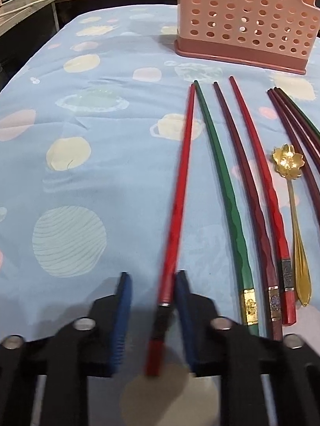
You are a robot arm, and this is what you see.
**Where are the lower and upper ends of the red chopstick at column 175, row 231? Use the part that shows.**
column 151, row 376 and column 192, row 84

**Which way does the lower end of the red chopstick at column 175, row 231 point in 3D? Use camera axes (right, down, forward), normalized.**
[-0.15, 0.87, -0.46]

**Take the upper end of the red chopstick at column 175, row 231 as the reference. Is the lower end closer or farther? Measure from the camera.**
closer

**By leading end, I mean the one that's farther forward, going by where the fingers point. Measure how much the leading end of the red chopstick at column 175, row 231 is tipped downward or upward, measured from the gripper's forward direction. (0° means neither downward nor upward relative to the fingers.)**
48 degrees upward

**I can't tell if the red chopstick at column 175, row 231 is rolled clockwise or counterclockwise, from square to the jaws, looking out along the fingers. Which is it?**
clockwise

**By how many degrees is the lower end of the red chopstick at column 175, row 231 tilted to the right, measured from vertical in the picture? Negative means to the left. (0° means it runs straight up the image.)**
-8

